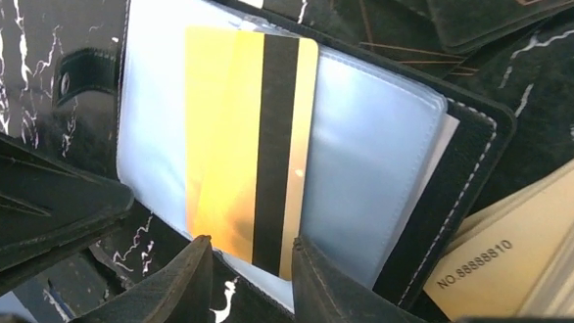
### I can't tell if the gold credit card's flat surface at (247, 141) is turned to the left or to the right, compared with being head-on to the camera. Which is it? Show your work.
Normal (right, down, forward): [-0.57, 0.22, -0.79]
Result: To the left

